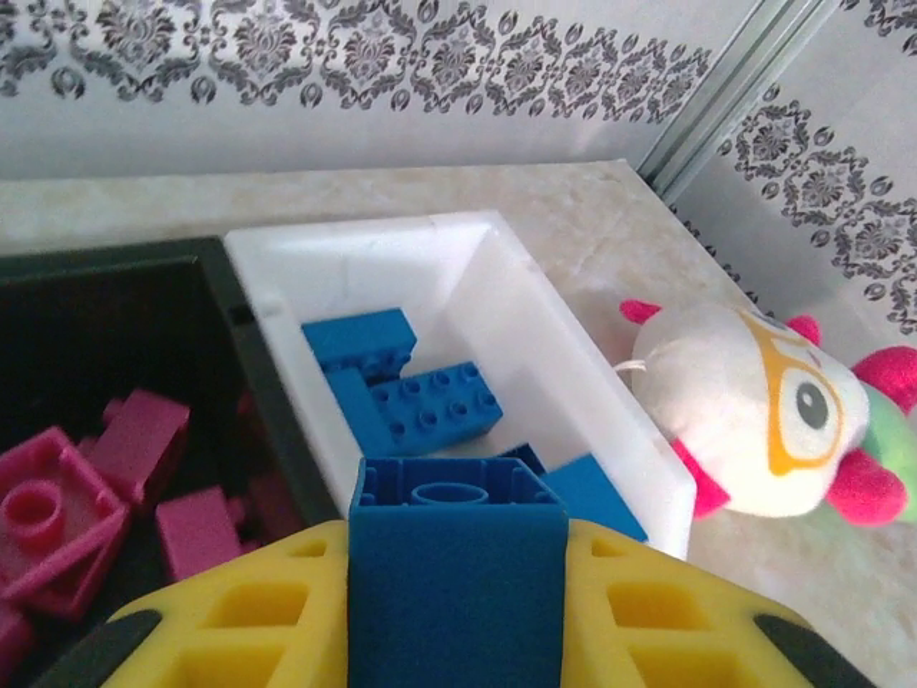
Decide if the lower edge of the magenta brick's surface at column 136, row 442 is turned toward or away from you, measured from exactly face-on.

Toward me.

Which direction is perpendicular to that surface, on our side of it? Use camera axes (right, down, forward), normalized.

[0.38, -0.59, -0.72]

